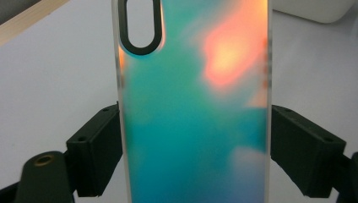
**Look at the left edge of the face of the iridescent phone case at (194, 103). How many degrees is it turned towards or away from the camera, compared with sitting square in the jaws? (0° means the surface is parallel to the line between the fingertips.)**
Towards by 1°.

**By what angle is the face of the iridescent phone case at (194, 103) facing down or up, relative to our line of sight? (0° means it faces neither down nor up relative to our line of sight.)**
Down by 9°.

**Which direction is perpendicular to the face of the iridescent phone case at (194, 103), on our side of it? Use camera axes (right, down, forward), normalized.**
x=0.01, y=0.14, z=-0.99

